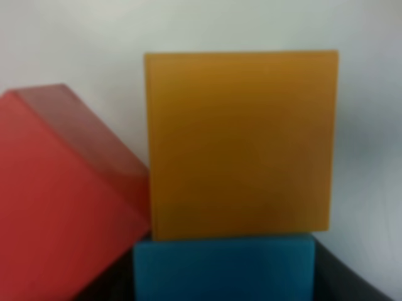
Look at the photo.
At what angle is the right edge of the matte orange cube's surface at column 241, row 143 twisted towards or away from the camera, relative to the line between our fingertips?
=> away by 6°
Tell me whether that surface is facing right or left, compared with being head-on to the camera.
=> right
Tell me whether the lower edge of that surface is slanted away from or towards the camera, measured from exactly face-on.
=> away
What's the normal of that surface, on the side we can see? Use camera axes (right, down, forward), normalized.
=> (0.13, 0.23, -0.96)
